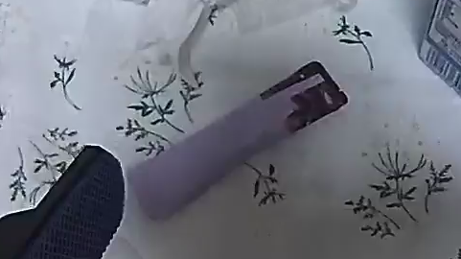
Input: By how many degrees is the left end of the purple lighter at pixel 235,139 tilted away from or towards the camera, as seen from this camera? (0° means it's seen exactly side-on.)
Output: Towards the camera by 3°.
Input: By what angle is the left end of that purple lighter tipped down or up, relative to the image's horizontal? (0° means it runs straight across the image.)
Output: Down by 33°.
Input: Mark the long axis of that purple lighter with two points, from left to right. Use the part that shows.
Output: 137,202 and 332,75
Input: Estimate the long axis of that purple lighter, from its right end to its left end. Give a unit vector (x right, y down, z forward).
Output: (-0.84, 0.54, -0.05)
